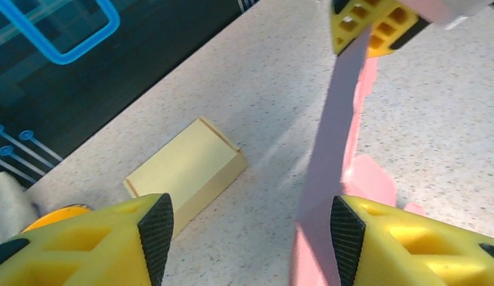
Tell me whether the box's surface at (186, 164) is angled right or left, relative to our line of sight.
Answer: left
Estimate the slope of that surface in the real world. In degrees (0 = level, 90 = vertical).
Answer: 1 deg
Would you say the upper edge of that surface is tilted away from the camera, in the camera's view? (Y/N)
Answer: Y
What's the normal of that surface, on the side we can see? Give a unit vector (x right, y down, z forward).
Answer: x=-0.23, y=-0.53, z=-0.82
